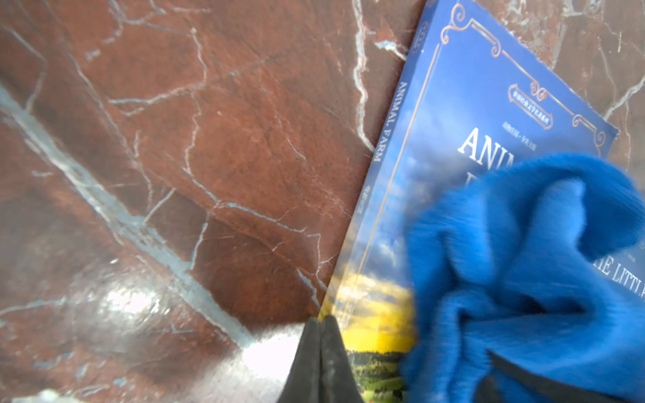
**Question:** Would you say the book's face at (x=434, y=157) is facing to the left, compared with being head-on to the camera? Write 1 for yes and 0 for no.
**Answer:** 0

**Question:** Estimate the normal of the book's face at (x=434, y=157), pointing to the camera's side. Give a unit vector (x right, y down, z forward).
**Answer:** (0.32, 0.11, -0.94)

